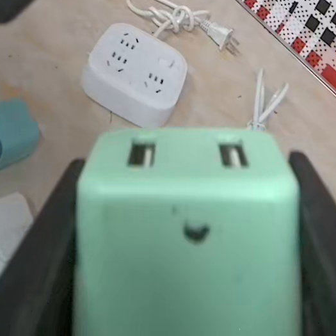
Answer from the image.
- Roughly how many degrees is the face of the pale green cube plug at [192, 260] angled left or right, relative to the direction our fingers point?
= Left by 1 degree
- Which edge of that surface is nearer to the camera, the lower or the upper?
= The upper edge
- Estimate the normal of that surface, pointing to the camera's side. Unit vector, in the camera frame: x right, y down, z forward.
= (-0.02, 0.36, -0.93)
